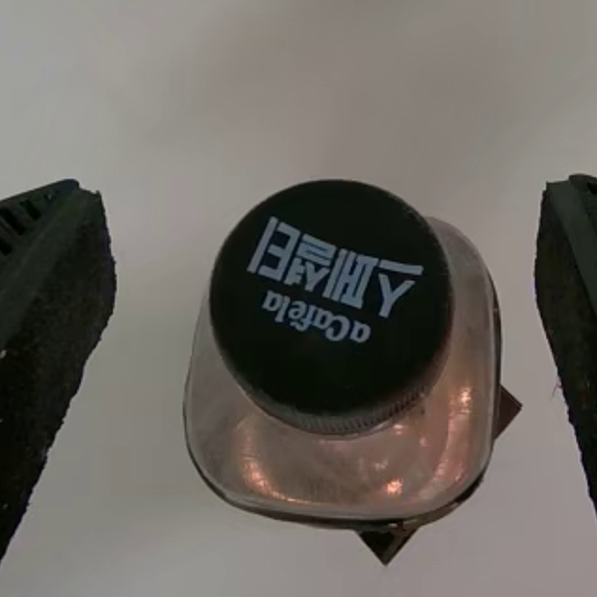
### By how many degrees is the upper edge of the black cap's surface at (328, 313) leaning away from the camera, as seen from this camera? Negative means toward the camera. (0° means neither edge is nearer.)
12

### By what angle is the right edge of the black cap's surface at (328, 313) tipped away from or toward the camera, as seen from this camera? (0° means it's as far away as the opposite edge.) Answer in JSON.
{"direction": "toward", "degrees": 3}

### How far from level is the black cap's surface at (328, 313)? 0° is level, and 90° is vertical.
2 degrees.

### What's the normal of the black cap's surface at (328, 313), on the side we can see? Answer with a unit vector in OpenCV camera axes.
x=-0.09, y=-0.22, z=-0.97

